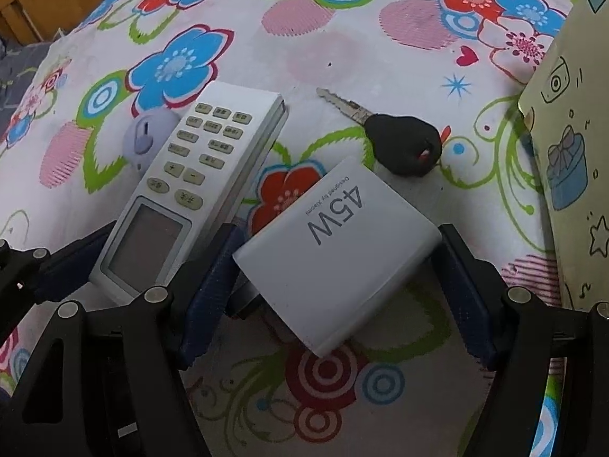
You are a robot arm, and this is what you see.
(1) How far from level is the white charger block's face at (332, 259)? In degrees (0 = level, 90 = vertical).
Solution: 3°
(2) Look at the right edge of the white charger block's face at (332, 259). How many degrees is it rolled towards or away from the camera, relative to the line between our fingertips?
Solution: Towards the camera by 5°
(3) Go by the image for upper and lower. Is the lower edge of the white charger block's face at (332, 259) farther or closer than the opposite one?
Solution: Closer
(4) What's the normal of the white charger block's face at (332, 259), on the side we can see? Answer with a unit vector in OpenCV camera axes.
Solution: [-0.17, -0.30, -0.94]
